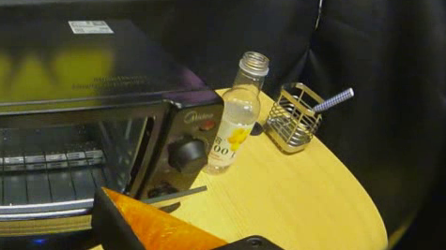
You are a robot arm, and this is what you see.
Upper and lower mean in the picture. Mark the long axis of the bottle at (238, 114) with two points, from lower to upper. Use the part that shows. (213, 175) and (255, 52)
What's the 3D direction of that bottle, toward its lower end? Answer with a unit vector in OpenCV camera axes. [-0.28, 0.87, 0.40]
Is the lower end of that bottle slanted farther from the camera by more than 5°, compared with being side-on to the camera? Yes.
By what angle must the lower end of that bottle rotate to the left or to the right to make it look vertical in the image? Turn it to the right by 19°.
